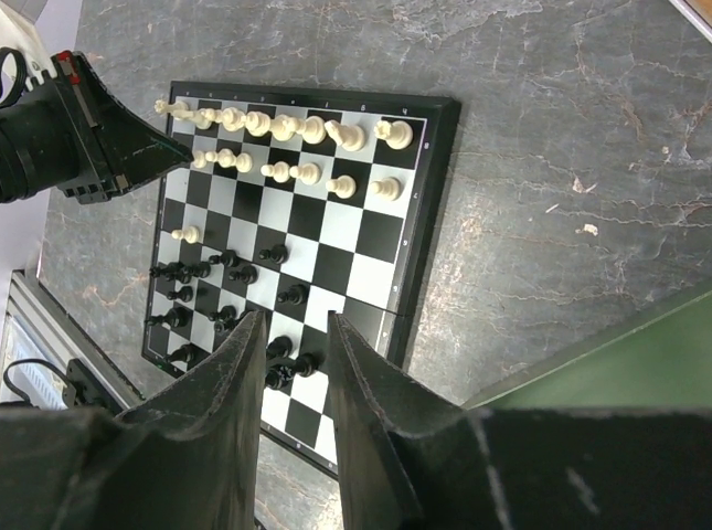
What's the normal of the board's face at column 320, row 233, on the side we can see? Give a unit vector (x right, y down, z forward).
[-0.51, 0.06, -0.86]
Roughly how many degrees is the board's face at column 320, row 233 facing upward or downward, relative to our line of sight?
Down by 1 degree
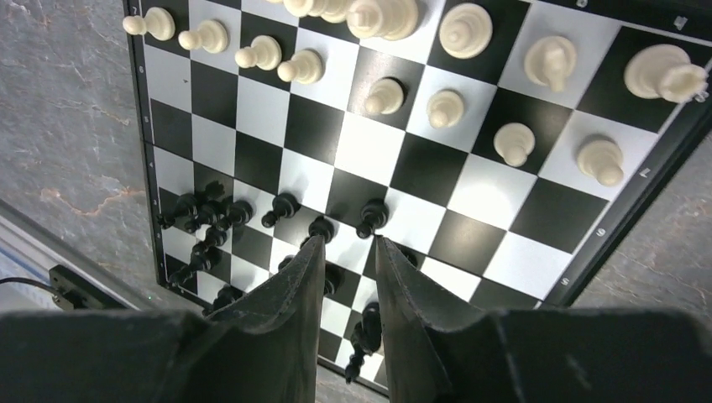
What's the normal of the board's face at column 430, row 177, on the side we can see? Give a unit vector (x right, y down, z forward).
[-0.34, 0.45, -0.83]
